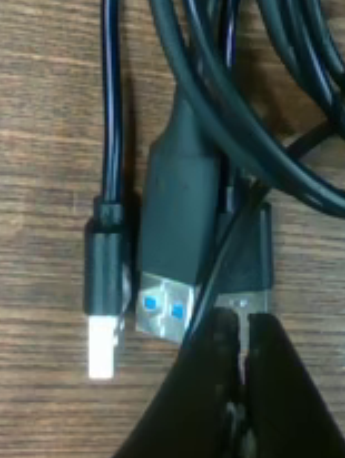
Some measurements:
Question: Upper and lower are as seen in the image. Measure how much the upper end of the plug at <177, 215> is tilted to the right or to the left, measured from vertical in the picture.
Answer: right by 7°

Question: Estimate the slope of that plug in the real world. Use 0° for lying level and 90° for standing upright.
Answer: 1°

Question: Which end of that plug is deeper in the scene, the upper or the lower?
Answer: lower

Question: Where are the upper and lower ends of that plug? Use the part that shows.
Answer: <192, 96> and <161, 340>

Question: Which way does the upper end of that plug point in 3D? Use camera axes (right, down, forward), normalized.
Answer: [0.11, -0.95, -0.28]

